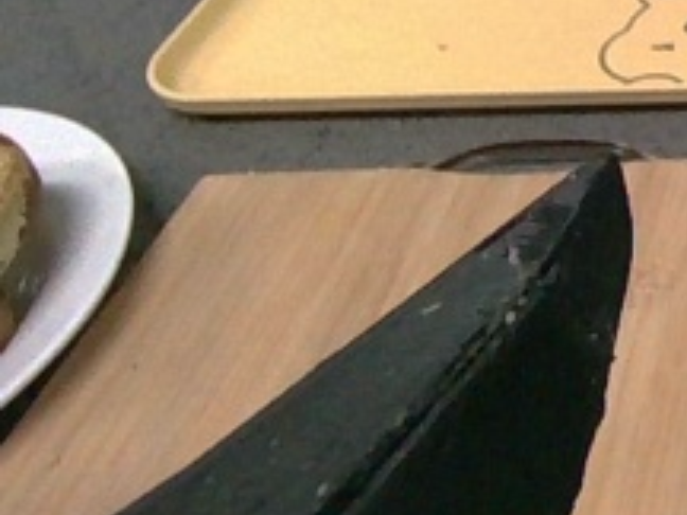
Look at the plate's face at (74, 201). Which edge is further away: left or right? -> left
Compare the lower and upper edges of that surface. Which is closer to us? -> lower
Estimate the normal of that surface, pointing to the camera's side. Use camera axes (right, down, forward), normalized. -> x=-0.47, y=-0.58, z=-0.67
